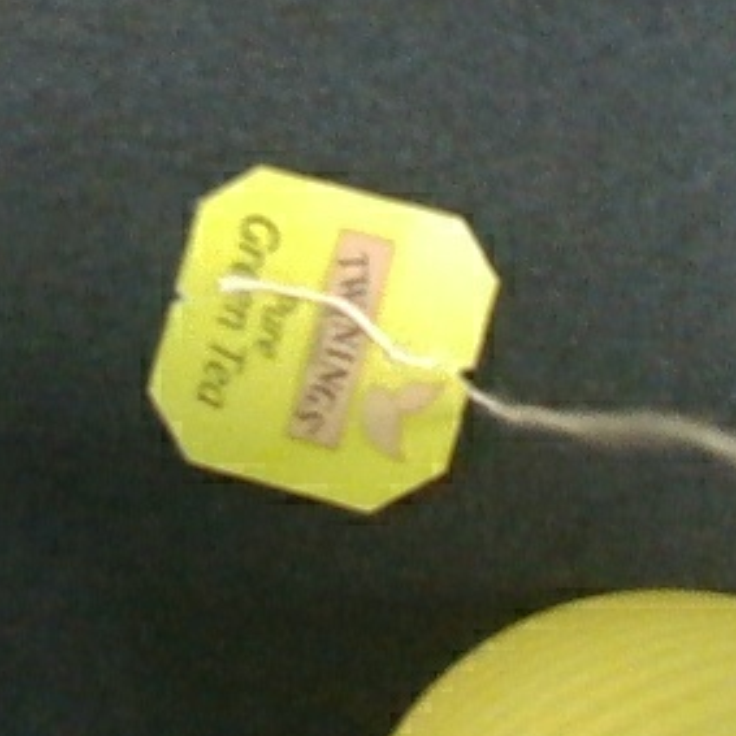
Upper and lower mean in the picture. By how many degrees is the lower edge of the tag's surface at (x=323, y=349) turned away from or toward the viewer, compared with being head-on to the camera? away from the viewer by 3°
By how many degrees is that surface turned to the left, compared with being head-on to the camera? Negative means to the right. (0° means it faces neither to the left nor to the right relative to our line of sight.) -4
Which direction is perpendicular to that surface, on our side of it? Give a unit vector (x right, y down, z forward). (0.09, 0.07, -0.99)
